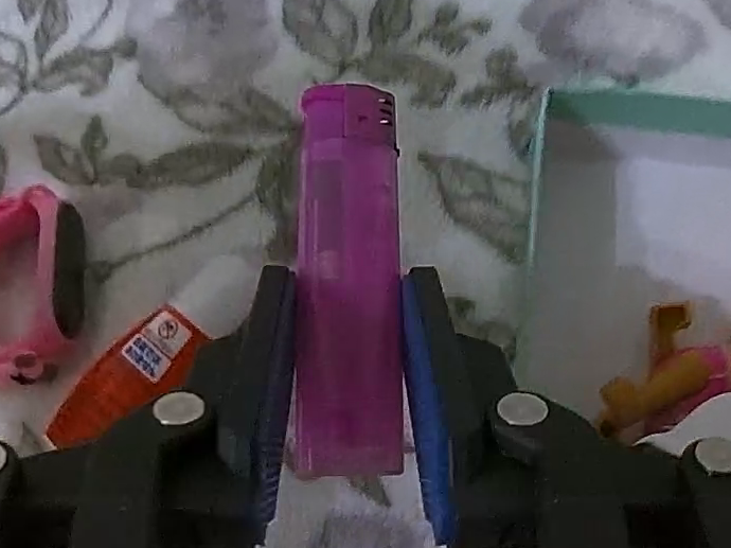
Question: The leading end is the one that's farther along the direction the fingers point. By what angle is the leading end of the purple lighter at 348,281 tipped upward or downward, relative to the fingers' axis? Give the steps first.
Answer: Ends: upper 350,83; lower 346,479
Axis, lower to upper (right, down, forward): x=0.00, y=-0.98, z=0.20
Fingers: x=-0.04, y=-0.48, z=0.88
Result: Up by 50°.

